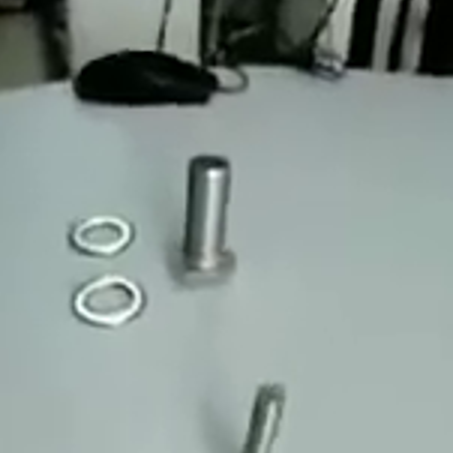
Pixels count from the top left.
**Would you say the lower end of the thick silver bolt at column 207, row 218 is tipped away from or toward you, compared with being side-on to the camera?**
Away from me

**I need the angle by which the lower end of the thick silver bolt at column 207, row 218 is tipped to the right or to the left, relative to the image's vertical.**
2 degrees to the left

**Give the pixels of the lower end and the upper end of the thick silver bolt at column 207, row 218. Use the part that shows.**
column 205, row 281 and column 209, row 156

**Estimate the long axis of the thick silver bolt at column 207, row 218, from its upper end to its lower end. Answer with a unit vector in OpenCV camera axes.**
(-0.06, 0.83, 0.55)

